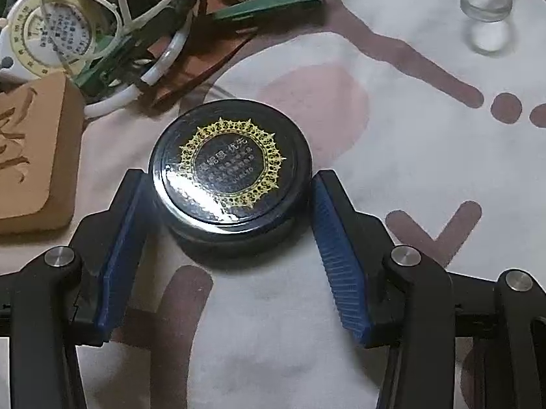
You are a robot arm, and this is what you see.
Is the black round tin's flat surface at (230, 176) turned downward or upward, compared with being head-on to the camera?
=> Up.
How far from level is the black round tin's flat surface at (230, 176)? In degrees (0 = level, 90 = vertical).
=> 8 degrees.
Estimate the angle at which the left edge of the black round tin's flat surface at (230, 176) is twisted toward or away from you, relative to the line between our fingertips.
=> 6 degrees away.
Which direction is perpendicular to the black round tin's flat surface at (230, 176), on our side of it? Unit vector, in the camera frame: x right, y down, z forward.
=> x=-0.01, y=-0.36, z=-0.93
